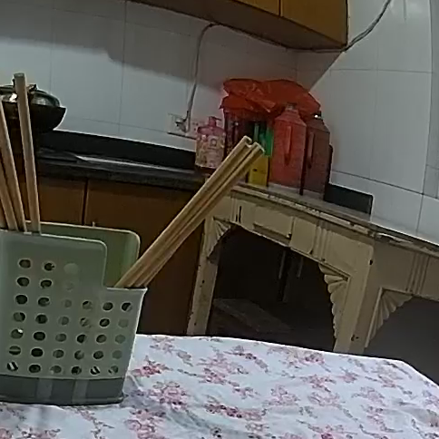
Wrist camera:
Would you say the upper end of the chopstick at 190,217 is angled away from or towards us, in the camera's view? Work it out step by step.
Ends: upper 255,142; lower 123,292
Axis, lower to upper (right, down, forward): x=0.67, y=-0.71, z=-0.20
Result: towards us
